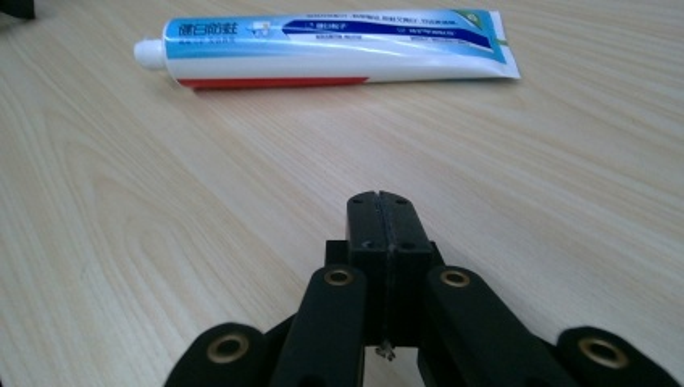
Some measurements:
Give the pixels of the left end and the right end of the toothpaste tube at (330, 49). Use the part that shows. (136, 59) and (523, 41)
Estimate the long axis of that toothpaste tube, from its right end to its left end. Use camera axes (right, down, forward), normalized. [-1.00, 0.03, 0.05]
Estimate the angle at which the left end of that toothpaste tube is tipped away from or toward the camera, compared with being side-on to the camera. 5° away from the camera
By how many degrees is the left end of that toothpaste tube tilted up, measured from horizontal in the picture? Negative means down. -3
